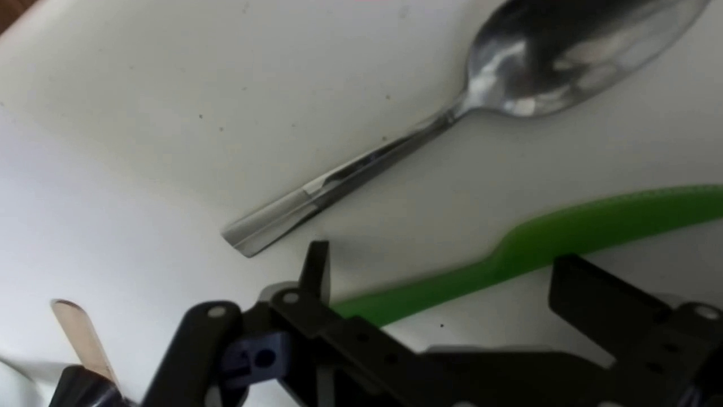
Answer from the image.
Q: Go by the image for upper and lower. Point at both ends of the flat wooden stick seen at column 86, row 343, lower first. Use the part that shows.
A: column 113, row 389 and column 59, row 297
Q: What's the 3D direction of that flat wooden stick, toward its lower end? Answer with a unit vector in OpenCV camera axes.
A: [0.00, 0.83, 0.56]
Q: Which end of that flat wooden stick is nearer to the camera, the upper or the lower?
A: upper
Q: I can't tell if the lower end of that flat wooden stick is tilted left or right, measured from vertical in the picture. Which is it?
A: right
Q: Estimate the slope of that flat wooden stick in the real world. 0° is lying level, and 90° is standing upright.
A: 0 degrees
